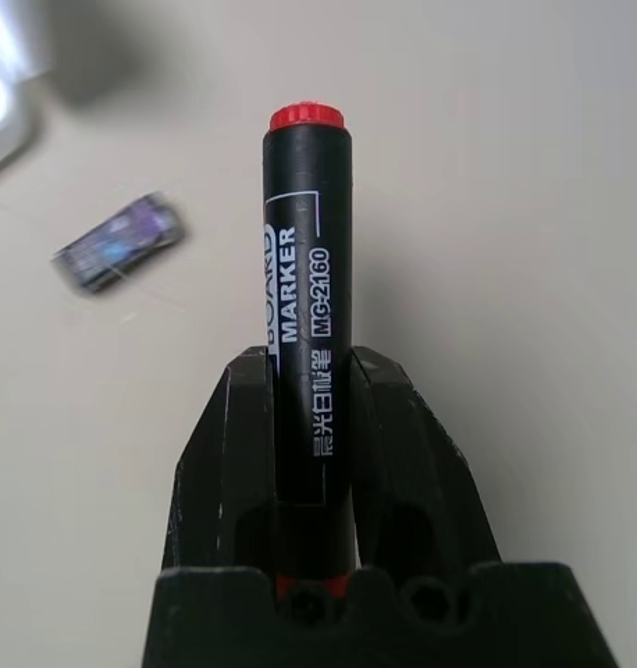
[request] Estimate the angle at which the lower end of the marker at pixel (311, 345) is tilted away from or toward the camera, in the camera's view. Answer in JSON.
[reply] {"direction": "away", "degrees": 3}
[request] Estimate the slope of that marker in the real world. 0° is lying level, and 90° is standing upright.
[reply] 5 degrees.
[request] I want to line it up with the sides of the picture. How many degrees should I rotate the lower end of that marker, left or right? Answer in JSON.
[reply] {"turn": "left", "degrees": 1}
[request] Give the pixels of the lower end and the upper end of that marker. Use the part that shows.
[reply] (316, 591) and (305, 103)
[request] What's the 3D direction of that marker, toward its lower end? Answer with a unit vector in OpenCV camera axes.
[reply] x=0.02, y=1.00, z=0.02
